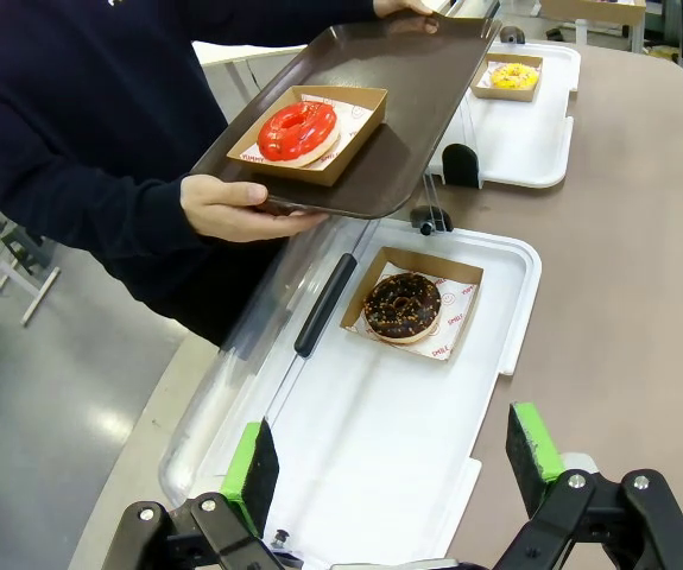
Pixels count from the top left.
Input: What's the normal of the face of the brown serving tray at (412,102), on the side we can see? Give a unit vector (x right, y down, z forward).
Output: (-0.32, -0.49, -0.81)
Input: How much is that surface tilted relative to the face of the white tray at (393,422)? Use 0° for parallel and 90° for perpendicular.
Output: 3°
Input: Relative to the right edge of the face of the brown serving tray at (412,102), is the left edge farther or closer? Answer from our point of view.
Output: farther
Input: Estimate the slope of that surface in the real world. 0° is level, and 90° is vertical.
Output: 3°
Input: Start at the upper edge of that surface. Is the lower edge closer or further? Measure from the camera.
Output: closer
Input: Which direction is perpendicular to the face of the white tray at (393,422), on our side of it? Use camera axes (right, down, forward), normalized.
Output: (-0.32, -0.54, -0.78)
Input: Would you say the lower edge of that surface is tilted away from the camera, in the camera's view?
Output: no
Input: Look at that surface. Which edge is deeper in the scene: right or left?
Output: the left edge
